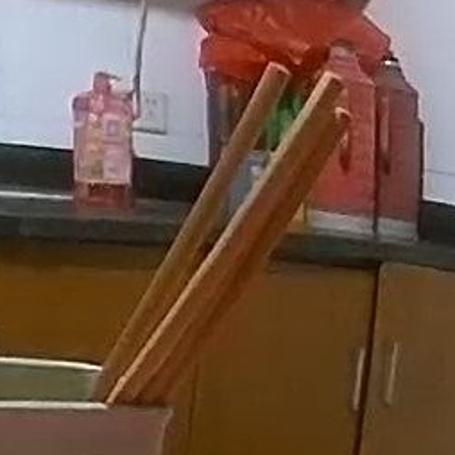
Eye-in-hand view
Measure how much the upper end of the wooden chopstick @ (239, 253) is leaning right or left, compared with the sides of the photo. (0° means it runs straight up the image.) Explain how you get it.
Ends: upper (346, 89); lower (123, 415)
Result: Right by 34 degrees.
